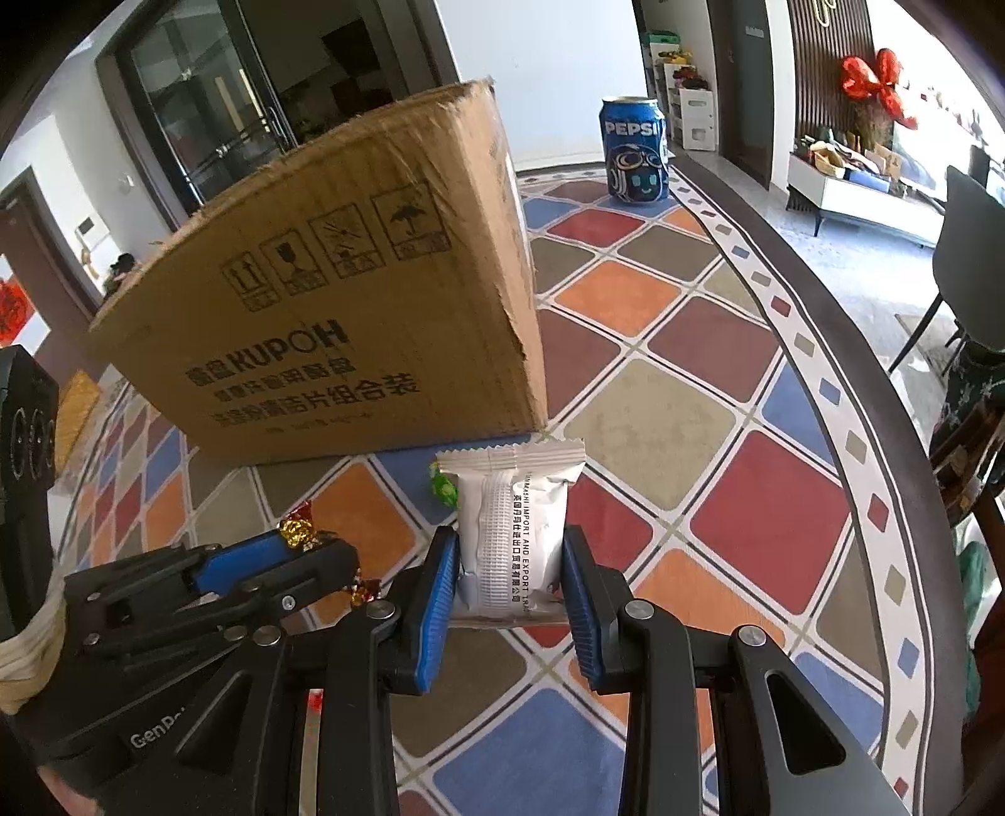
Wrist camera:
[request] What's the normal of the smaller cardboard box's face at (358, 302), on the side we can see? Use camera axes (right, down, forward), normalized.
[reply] [-0.01, 0.80, -0.60]
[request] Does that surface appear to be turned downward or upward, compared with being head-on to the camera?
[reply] down
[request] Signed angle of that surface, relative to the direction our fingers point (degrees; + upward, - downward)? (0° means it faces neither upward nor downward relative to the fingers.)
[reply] -42
